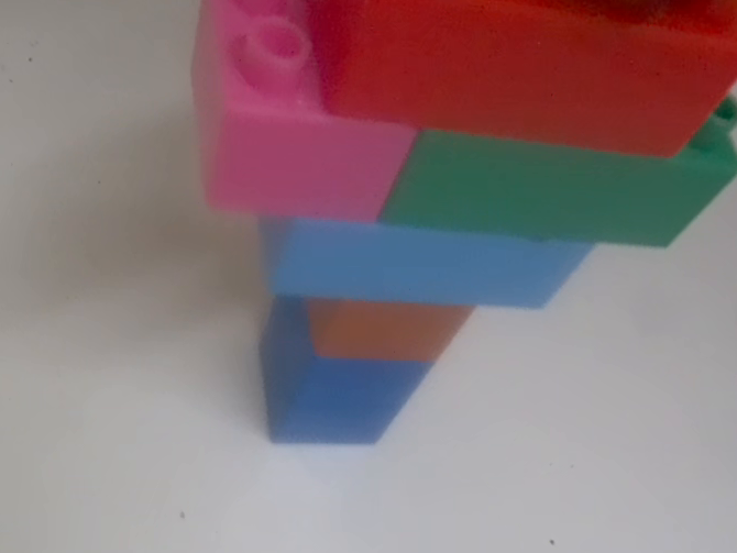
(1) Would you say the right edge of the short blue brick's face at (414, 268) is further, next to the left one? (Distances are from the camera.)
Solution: yes
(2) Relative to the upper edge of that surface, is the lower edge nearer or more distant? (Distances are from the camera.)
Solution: more distant
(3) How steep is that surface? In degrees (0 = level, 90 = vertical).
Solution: 90°
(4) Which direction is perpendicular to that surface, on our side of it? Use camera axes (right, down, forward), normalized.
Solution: x=0.21, y=0.77, z=-0.60
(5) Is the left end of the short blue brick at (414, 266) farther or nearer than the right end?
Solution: nearer
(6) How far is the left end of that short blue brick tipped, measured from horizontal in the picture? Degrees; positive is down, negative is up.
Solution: -4
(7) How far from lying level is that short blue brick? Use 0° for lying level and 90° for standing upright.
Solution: 1°
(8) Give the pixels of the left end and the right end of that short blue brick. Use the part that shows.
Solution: (258, 255) and (584, 278)
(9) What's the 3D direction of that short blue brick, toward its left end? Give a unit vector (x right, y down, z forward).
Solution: x=-0.91, y=-0.08, z=-0.41
